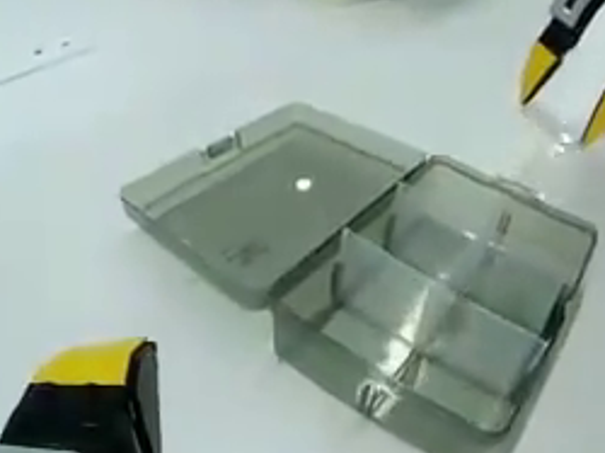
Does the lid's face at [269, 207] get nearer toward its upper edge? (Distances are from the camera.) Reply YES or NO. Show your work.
Normal (right, down, forward): [0.05, -0.77, -0.64]
Result: NO
